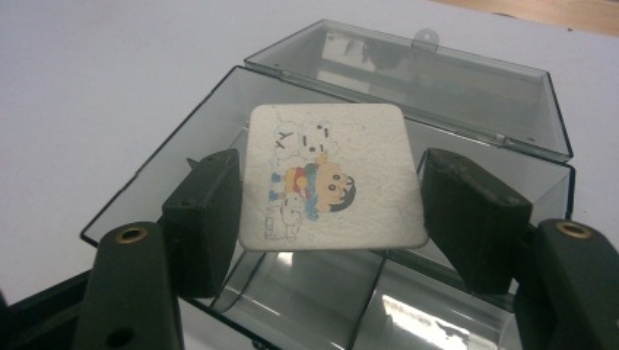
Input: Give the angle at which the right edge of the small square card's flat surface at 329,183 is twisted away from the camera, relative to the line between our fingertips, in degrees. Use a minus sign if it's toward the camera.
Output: -1
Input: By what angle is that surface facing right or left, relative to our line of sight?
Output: 4° right
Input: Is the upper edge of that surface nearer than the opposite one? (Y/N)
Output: N
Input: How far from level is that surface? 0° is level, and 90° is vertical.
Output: 9°
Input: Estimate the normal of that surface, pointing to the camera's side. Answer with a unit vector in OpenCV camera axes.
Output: [0.00, -0.43, -0.90]
